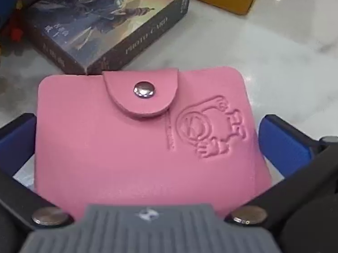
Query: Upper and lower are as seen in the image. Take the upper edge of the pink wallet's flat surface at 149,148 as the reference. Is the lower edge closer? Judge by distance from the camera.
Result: yes
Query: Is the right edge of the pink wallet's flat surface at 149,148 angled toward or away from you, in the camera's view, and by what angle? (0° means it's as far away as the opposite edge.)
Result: 3 deg away
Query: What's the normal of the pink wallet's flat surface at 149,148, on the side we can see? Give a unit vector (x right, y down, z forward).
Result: [0.11, -0.36, -0.93]
